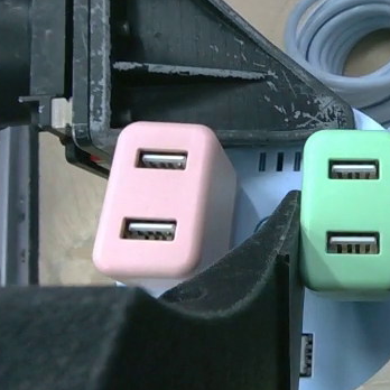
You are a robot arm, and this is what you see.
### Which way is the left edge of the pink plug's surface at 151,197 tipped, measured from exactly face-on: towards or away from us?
Away from us.

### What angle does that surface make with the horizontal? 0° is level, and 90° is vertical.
27 degrees.

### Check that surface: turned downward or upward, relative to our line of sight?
Upward.

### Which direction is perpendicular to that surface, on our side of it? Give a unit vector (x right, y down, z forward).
(-0.26, -0.19, -0.95)

